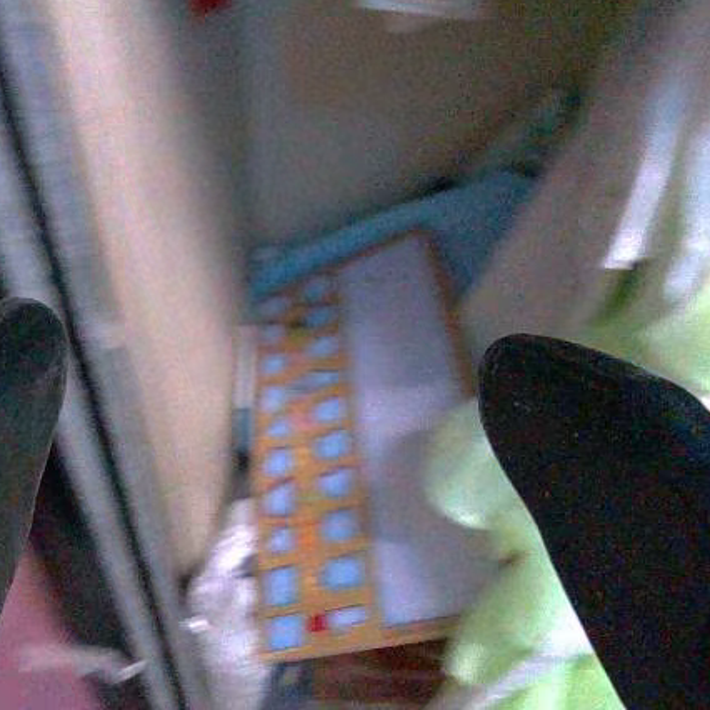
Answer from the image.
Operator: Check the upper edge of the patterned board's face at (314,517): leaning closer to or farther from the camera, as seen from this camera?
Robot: farther from the camera
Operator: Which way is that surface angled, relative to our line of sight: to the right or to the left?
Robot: to the left
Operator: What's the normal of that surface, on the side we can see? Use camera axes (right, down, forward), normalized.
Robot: x=-0.42, y=-0.51, z=-0.75
